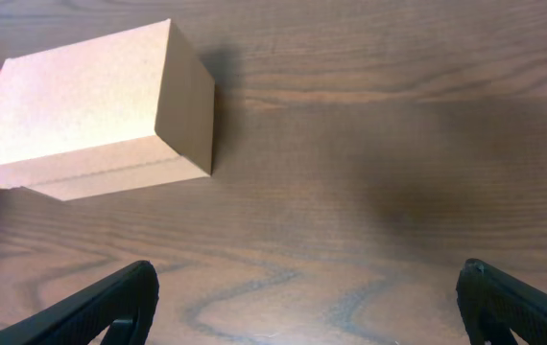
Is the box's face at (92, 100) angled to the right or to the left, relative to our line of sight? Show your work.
Normal (right, down, forward): (-0.29, -0.38, -0.88)
Result: left
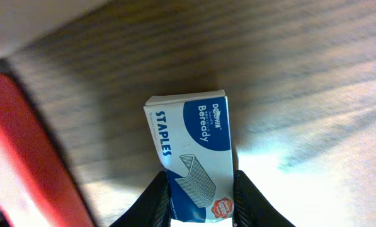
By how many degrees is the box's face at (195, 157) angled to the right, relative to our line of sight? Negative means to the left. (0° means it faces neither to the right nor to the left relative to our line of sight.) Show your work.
Normal (right, down, forward): (-0.03, 0.27, -0.96)
Result: 0
